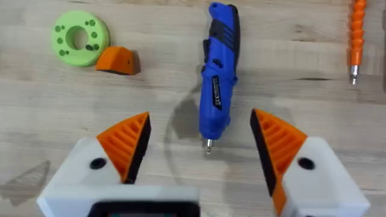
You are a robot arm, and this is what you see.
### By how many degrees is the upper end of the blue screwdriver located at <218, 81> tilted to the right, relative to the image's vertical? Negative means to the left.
8

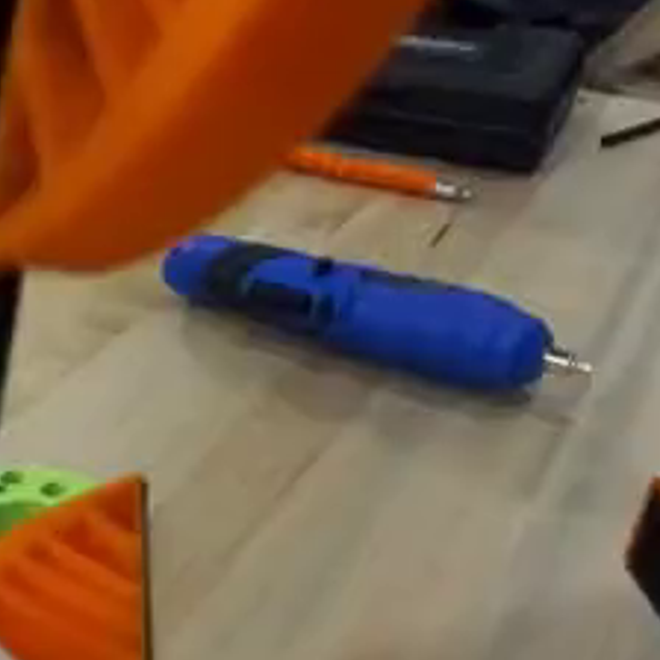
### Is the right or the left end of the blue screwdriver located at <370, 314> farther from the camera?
left

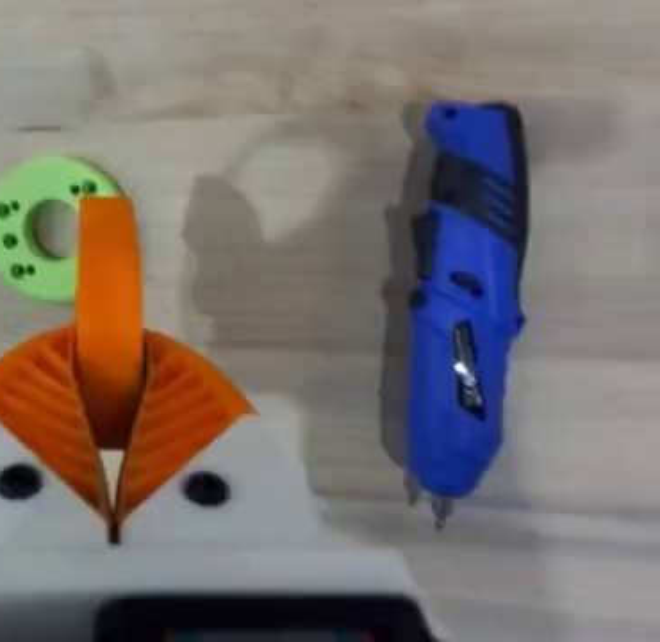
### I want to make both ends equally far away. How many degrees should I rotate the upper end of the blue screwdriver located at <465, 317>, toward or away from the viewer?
turn it 4 degrees away from the viewer

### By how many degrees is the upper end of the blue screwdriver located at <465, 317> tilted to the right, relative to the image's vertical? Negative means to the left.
7

